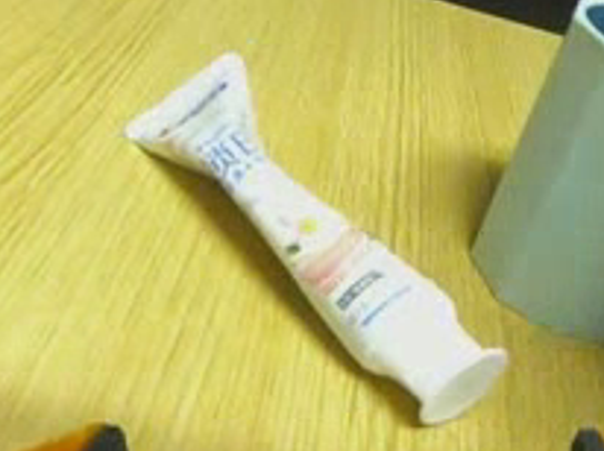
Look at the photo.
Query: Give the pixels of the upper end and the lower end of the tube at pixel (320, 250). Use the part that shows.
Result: (171, 88) and (474, 407)
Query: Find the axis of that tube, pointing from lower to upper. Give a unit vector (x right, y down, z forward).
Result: x=-0.54, y=-0.65, z=0.54
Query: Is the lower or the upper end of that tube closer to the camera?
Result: The lower end
